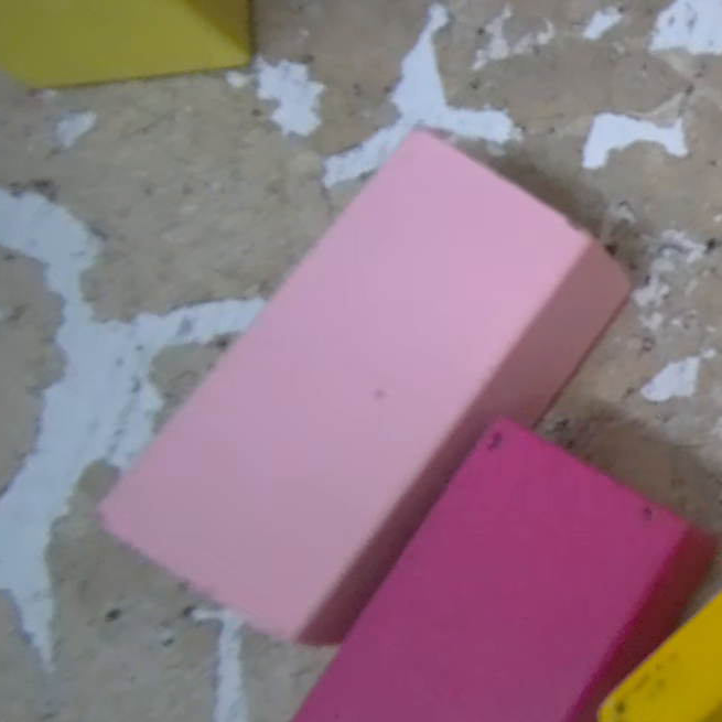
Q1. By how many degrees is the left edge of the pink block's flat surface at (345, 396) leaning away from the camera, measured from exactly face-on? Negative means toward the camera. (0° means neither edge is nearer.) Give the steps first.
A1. Normal (right, down, forward): [-0.56, -0.30, -0.77]
Result: 37

